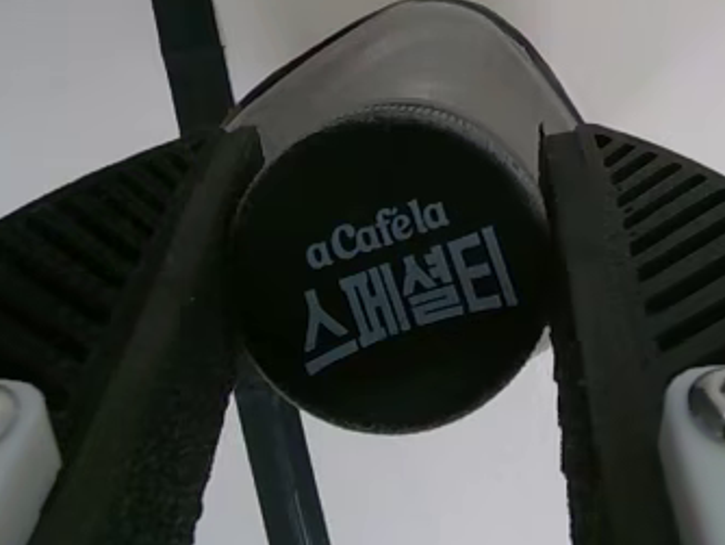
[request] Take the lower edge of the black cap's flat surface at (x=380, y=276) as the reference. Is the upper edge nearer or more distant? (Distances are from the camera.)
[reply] Nearer.
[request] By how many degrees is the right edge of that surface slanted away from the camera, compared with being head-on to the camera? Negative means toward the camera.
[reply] -10
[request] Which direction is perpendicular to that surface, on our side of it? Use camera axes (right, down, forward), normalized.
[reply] (-0.18, 0.33, -0.93)
